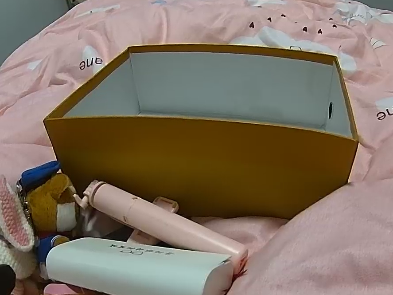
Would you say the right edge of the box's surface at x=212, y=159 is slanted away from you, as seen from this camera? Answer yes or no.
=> No.
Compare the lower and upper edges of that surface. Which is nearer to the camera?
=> The upper edge.
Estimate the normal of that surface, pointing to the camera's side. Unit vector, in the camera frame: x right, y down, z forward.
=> x=-0.28, y=0.48, z=-0.83
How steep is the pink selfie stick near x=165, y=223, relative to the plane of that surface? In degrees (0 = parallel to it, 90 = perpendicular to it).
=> 14°.
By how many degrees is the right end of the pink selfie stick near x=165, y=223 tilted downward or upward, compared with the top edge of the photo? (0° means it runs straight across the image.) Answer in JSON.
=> {"direction": "down", "degrees": 23}
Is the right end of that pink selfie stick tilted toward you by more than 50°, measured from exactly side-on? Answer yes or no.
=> No.
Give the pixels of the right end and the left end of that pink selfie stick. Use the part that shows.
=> x=245, y=258 and x=85, y=189
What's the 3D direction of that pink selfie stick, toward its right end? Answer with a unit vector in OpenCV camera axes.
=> x=0.86, y=0.27, z=-0.43
